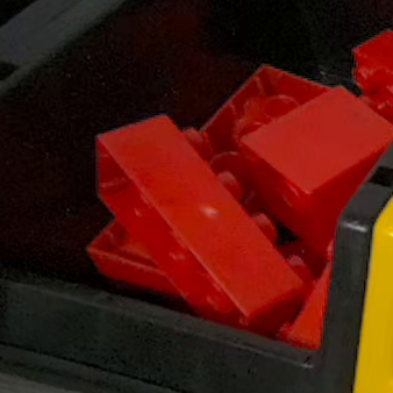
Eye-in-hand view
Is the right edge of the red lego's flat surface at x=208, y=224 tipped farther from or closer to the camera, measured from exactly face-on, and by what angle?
Closer by 1 degree
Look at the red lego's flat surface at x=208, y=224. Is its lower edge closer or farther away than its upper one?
Closer
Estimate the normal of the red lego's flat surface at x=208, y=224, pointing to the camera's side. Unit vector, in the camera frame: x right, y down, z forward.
(-0.03, -0.42, -0.91)
